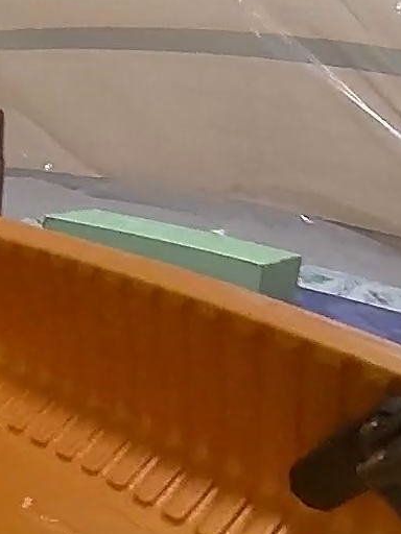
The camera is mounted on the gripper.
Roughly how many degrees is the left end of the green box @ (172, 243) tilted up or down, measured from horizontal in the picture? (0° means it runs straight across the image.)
up by 15°
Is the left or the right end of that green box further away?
left
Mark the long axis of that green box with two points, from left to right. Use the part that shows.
(44, 212) and (298, 280)
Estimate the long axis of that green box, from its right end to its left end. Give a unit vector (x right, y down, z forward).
[-0.87, -0.24, 0.43]
